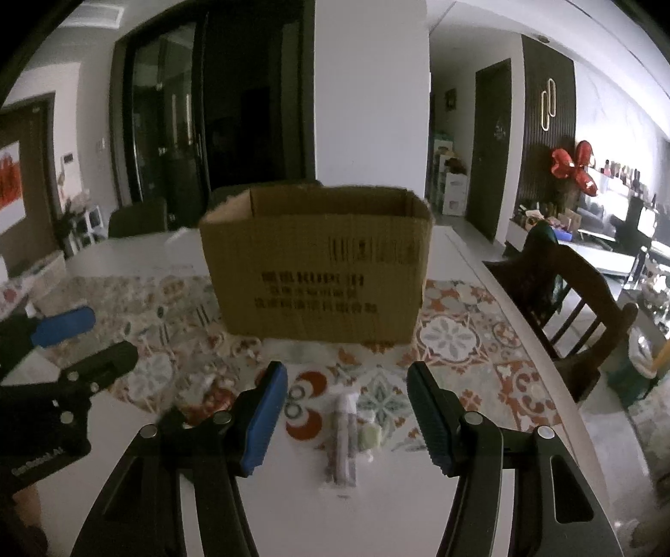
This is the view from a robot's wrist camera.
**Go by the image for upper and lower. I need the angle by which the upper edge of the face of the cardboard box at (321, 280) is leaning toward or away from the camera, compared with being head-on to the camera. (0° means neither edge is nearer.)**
toward by 33°

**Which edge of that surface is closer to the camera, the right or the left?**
right

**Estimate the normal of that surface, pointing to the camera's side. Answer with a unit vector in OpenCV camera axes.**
(-0.11, 0.53, -0.84)

